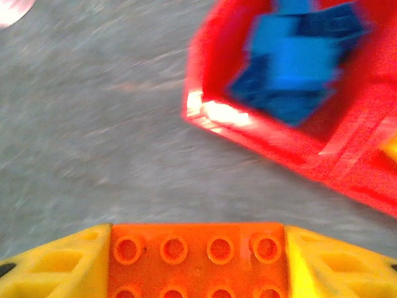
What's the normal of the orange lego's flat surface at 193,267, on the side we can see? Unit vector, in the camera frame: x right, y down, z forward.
(-0.02, -0.23, -0.97)

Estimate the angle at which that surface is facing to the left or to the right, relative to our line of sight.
left by 2 degrees

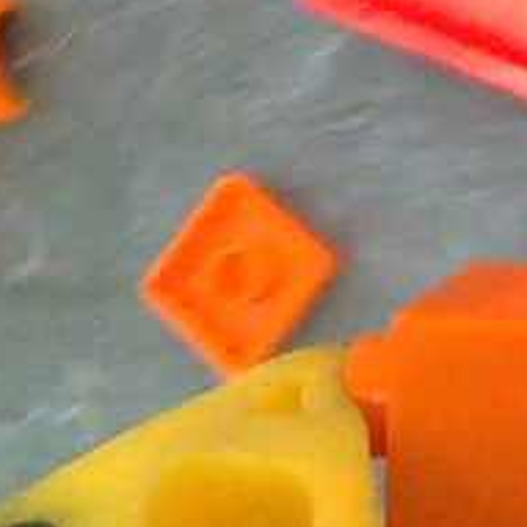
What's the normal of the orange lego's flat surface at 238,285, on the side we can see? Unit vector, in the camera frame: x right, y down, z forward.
(-0.44, 0.02, -0.90)

